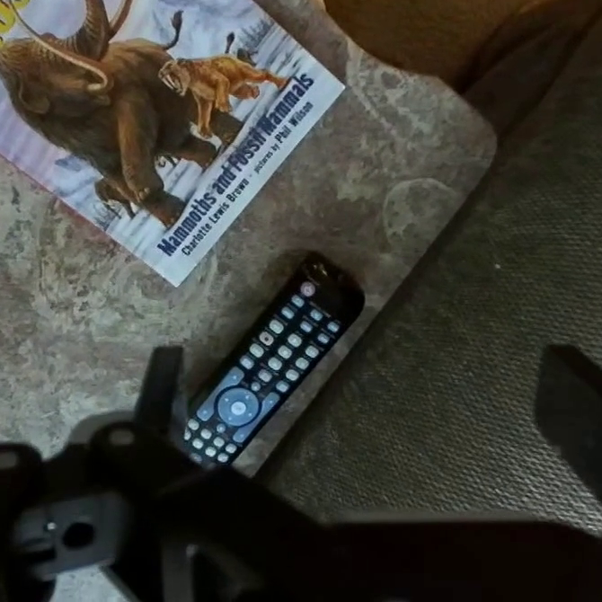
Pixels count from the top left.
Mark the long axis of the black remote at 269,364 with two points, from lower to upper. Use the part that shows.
194,459 and 343,270
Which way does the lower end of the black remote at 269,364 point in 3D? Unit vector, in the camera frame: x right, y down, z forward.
(-0.60, 0.77, 0.19)
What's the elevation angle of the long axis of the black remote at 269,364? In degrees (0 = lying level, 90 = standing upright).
0 degrees
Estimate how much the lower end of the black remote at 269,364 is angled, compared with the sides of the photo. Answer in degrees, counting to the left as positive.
38
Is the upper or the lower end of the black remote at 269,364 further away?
the lower end
